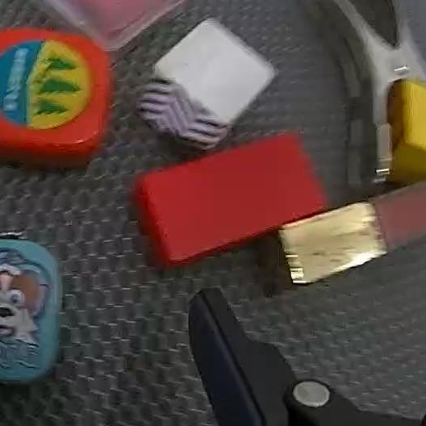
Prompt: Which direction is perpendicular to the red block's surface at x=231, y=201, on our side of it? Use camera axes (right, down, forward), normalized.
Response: x=0.33, y=-0.23, z=-0.91

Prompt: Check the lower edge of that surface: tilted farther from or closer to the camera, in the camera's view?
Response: Closer to the camera

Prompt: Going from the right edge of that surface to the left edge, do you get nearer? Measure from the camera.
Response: Yes

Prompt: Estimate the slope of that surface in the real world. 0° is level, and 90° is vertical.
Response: 2 degrees

